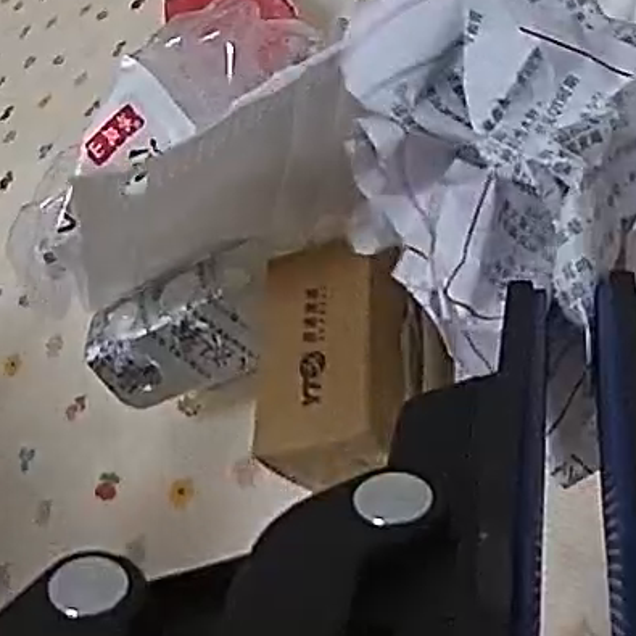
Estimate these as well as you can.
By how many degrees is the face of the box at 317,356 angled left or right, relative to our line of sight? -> 37 deg left
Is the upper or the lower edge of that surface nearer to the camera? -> lower
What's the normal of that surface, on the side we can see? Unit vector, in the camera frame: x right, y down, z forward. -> x=-0.55, y=-0.43, z=-0.71
